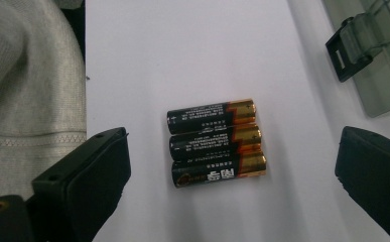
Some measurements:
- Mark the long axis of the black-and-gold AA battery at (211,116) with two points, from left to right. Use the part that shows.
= (167,124) and (255,109)
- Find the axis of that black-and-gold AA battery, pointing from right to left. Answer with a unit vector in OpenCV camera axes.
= [-0.98, 0.17, 0.06]
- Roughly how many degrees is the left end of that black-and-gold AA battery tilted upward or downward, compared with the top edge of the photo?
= down by 10°
